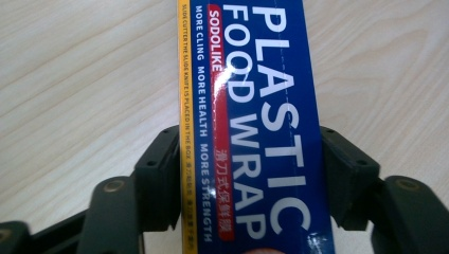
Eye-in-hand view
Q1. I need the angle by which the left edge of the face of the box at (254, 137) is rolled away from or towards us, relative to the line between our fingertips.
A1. 5° towards us

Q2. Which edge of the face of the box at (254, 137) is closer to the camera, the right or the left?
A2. The left edge

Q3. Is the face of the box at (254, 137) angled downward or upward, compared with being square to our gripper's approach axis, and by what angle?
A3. 30° upward

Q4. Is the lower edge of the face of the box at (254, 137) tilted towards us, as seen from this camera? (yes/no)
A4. Yes

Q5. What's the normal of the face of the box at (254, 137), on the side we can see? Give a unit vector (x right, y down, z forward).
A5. [0.09, -0.19, -0.98]

